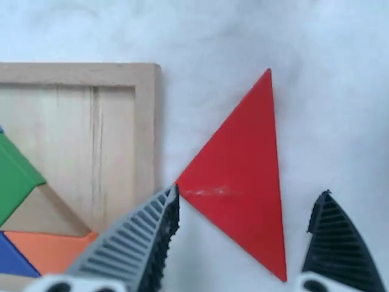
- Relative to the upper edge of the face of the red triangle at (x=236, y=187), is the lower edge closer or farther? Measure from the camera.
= Farther.
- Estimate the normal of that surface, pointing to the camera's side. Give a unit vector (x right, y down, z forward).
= x=-0.18, y=0.12, z=-0.98
